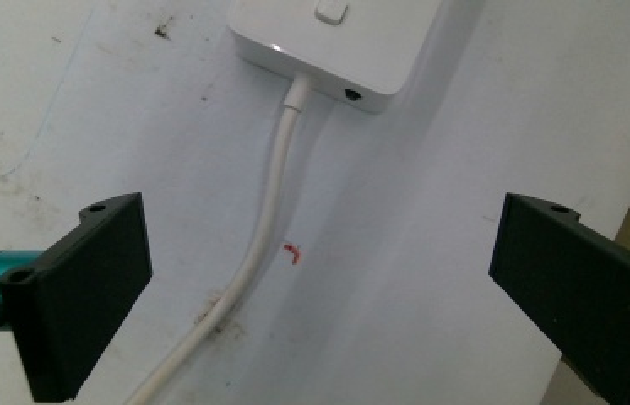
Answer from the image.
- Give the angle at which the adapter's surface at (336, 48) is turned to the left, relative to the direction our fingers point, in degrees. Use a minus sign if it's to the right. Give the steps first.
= Normal (right, down, forward): [0.05, -0.02, -1.00]
Fingers: [-0.07, -0.30, 0.95]
Result: 1
